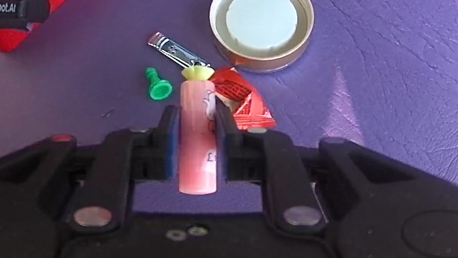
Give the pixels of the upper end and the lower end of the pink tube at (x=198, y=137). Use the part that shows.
(x=197, y=80) and (x=198, y=194)
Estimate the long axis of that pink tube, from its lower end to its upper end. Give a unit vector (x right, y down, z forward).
x=-0.03, y=-0.99, z=0.15
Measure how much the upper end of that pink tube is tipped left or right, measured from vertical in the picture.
0 degrees
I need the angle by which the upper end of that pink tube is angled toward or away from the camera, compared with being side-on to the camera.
7 degrees away
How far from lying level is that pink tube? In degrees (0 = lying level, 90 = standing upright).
7 degrees
